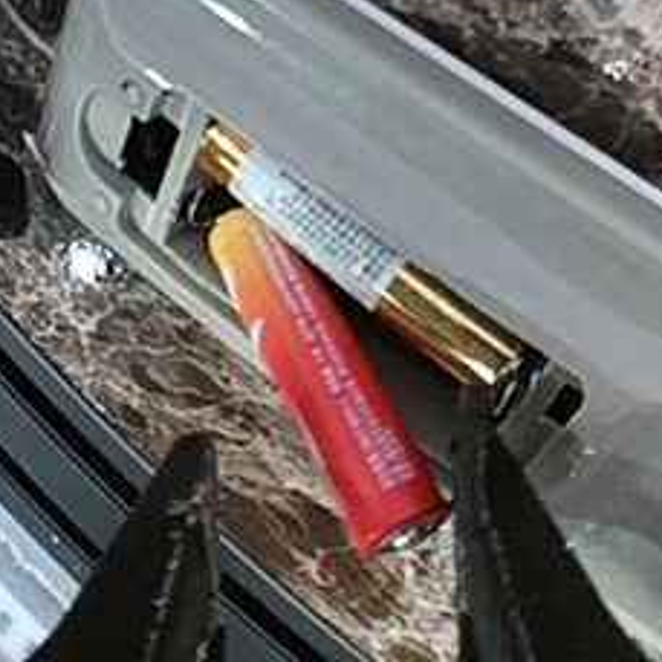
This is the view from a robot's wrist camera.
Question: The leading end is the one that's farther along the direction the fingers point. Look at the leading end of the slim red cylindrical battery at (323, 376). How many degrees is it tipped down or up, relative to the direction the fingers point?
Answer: up by 20°

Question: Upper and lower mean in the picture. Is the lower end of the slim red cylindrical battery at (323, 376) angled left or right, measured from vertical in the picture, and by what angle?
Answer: right by 30°

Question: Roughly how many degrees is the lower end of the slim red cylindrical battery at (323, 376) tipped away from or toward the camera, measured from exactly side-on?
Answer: toward the camera by 20°

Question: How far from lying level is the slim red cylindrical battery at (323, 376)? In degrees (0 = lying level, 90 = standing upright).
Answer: 24°

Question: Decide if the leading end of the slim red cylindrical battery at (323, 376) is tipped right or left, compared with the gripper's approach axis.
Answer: left

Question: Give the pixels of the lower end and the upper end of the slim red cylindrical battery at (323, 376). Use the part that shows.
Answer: (420, 537) and (231, 213)

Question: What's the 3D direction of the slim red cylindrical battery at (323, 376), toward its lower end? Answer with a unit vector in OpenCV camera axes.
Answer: (0.47, 0.81, -0.36)

